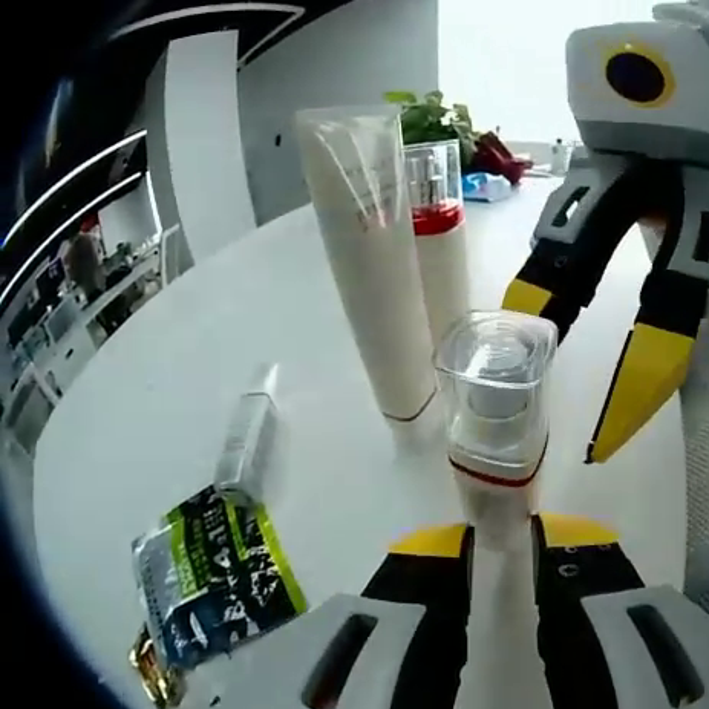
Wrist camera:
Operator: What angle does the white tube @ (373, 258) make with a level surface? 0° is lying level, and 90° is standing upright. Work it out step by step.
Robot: Ends: lower (415, 418); upper (349, 99)
Axis, upper to lower (right, down, forward): (0.30, 0.81, 0.50)
Up: (-0.28, -0.78, -0.56)
Result: 86°
